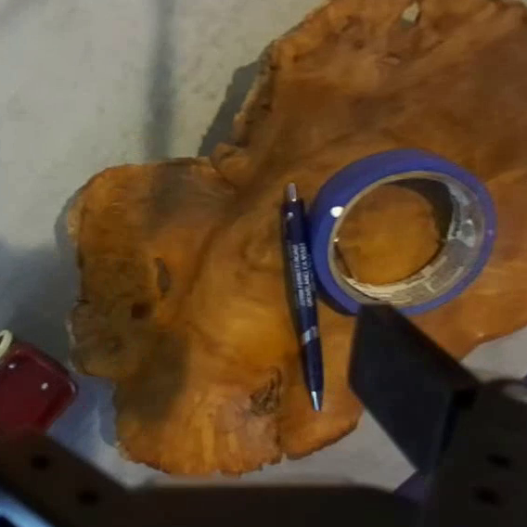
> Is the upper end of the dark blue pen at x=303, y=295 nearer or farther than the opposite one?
nearer
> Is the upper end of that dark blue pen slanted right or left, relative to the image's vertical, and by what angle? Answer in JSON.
{"direction": "left", "degrees": 8}
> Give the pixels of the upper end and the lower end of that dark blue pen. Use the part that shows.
x=288, y=183 and x=318, y=410
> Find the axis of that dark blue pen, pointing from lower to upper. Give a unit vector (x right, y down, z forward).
[-0.13, -0.91, -0.39]
